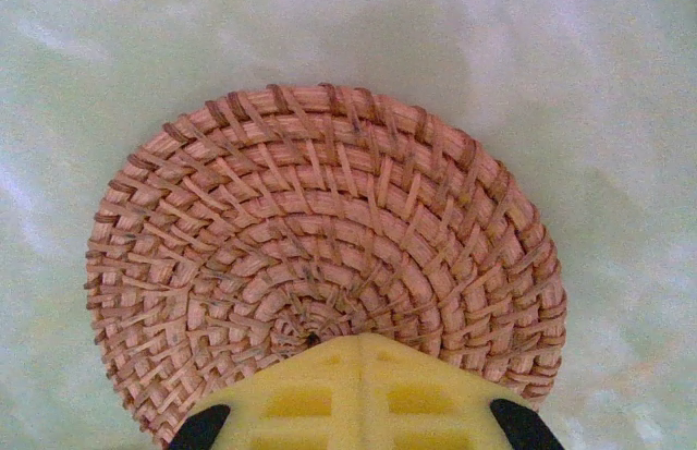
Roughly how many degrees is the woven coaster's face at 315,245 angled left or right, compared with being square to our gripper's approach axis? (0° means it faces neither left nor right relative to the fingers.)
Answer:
left by 5 deg
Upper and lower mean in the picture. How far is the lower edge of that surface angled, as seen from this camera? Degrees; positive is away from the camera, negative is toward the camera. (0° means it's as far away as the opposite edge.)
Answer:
23
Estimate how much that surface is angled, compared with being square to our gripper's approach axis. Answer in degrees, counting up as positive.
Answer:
10
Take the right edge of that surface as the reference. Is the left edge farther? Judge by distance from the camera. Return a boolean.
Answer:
true
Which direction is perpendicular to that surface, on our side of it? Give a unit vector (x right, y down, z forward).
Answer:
x=-0.10, y=0.33, z=-0.94
